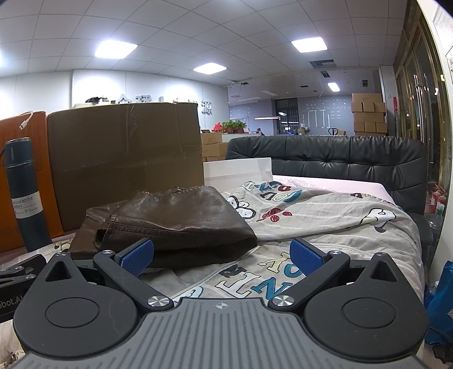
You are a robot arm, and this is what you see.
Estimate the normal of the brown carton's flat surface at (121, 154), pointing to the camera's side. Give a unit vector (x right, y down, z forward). [0.65, 0.07, -0.76]
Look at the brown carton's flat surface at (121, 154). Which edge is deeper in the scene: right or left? Right.
